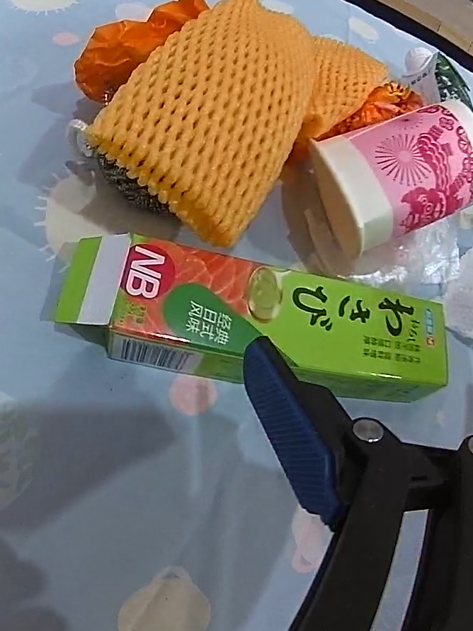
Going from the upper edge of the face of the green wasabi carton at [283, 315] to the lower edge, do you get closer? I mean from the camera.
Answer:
yes
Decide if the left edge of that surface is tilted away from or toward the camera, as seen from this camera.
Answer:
toward
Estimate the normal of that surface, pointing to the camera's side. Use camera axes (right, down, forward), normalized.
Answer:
x=0.27, y=-0.31, z=-0.91
